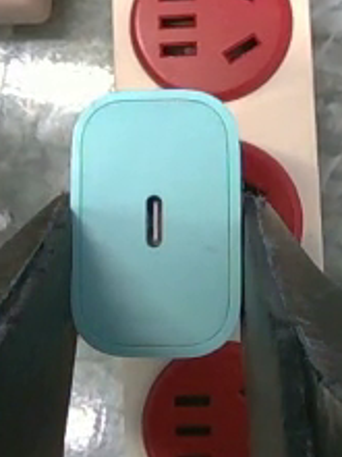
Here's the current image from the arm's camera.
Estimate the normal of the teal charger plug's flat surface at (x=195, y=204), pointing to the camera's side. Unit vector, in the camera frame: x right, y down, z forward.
[-0.11, 0.00, -0.99]
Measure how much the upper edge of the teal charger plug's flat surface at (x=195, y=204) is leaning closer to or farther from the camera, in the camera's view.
2 degrees farther
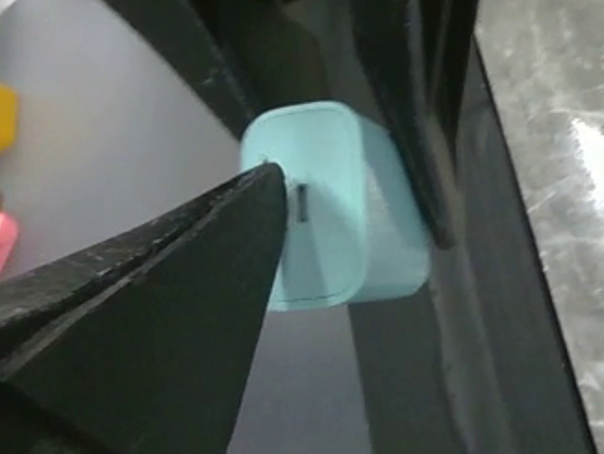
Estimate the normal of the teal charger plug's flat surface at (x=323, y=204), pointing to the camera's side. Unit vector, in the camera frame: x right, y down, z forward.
[-0.40, -0.12, -0.91]
